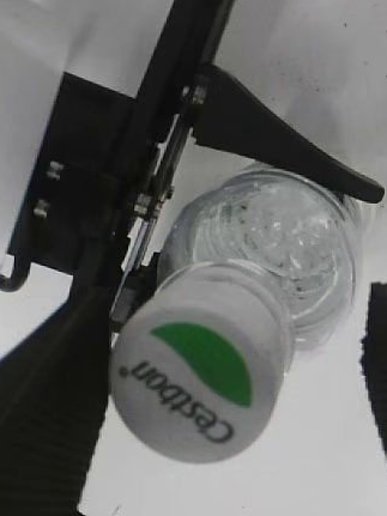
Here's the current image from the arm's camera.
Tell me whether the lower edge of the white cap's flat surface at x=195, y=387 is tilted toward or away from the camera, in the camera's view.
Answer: away
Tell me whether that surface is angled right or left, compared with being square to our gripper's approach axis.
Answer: left
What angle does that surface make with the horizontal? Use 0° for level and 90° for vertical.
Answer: 2°
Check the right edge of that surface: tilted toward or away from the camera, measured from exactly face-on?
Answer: toward
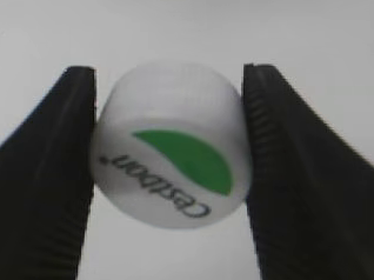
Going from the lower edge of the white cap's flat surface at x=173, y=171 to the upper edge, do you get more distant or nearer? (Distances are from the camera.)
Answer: nearer
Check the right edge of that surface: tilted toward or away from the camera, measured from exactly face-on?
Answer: toward
